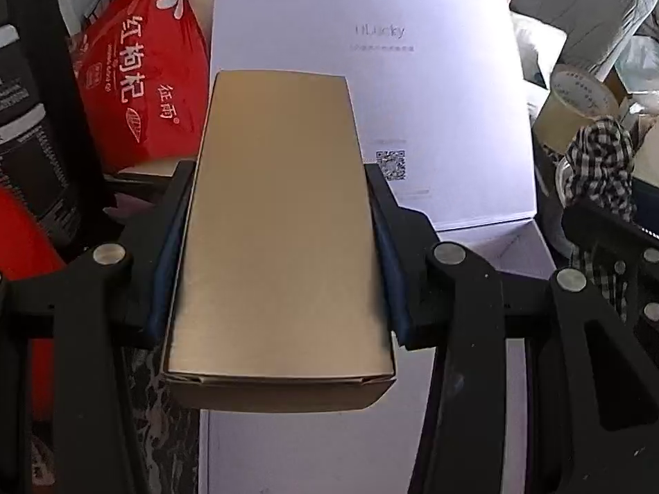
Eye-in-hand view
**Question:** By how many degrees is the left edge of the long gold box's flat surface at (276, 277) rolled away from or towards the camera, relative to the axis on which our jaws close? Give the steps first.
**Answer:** Normal (right, down, forward): x=0.11, y=-0.54, z=-0.83
Line between the fingertips: x=0.99, y=-0.03, z=0.14
Result: 0 degrees.

